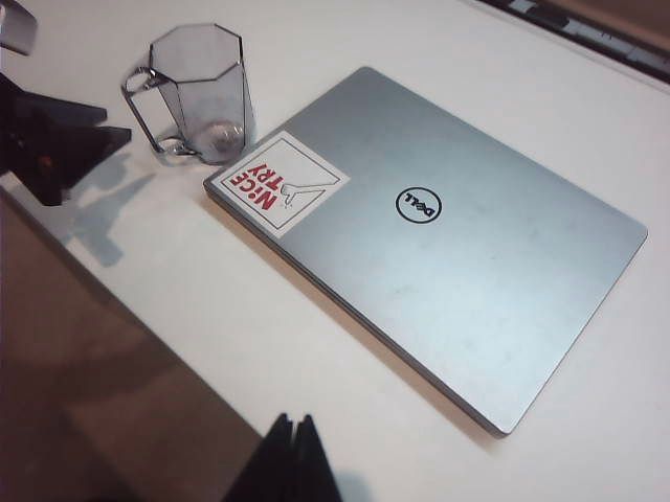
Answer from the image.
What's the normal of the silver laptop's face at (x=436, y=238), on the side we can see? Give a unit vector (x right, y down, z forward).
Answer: [-0.01, -0.52, -0.85]
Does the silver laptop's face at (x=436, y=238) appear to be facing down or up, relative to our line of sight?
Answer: up
